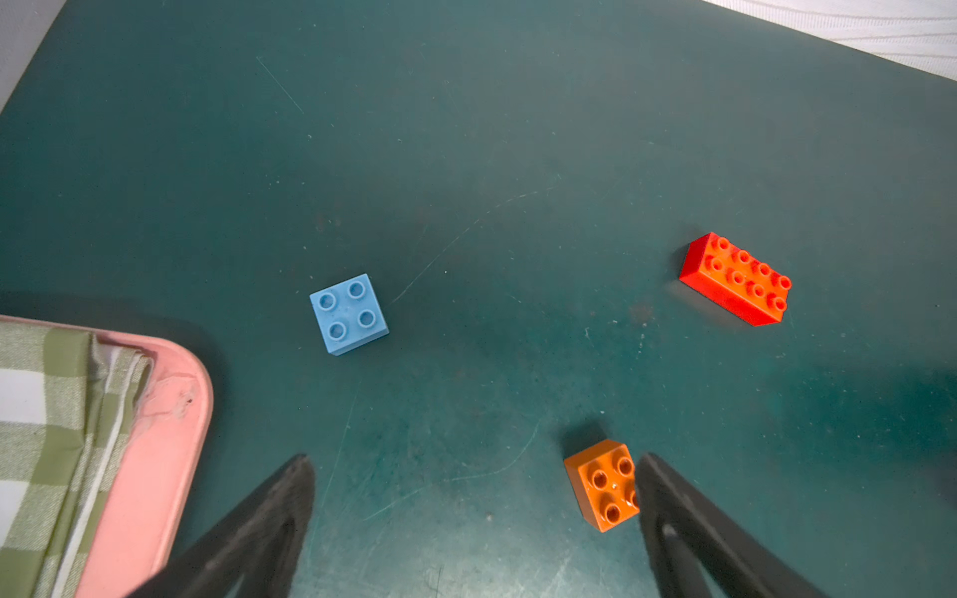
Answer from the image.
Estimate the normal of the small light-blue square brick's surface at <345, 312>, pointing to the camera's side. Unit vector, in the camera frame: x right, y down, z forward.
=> x=0.12, y=-0.29, z=-0.95
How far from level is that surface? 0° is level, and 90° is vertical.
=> 3 deg
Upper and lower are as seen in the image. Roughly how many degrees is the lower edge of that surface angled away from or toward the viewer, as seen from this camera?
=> toward the viewer by 15 deg
